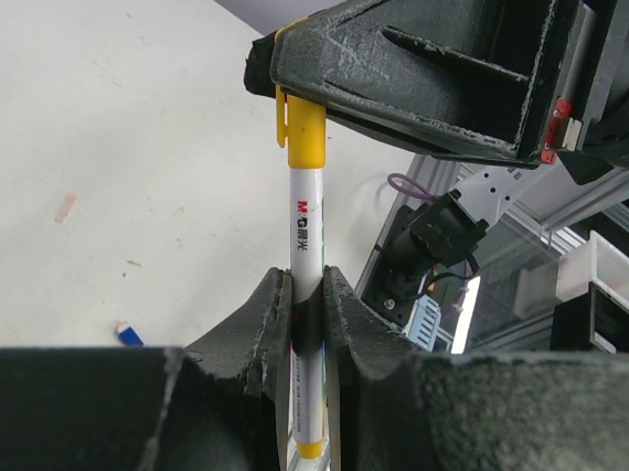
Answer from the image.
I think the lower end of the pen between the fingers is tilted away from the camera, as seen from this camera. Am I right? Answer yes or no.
Yes.
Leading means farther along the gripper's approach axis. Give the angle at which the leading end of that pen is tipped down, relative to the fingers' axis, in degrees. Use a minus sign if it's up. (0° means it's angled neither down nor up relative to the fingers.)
-54
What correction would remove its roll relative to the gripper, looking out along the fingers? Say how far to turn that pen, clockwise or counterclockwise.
0°.
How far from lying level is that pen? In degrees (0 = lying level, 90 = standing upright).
43°.
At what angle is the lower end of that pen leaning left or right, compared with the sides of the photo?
0°.
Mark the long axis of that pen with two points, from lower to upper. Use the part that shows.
x=308, y=458 and x=306, y=86
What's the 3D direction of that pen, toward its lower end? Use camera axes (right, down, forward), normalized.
[0.00, 0.96, 0.28]
